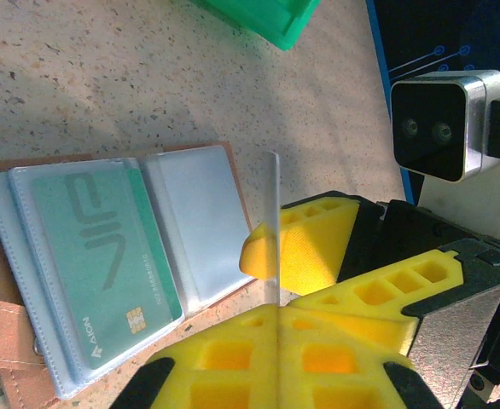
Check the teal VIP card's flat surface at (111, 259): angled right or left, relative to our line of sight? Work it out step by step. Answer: Normal (right, down, forward): x=0.77, y=-0.22, z=-0.60
Result: Right
